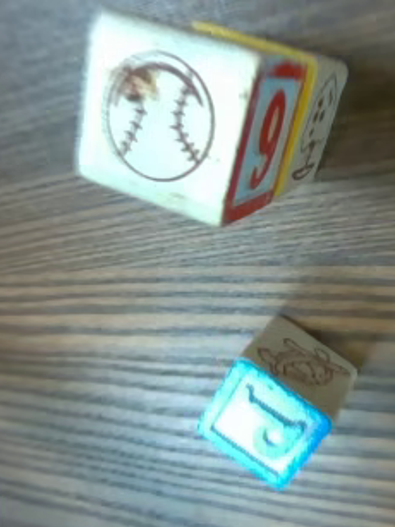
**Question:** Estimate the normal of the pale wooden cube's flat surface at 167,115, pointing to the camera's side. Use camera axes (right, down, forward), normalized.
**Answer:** (-0.45, 0.25, -0.86)

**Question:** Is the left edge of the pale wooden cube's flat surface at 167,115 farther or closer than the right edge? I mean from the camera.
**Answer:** Farther.

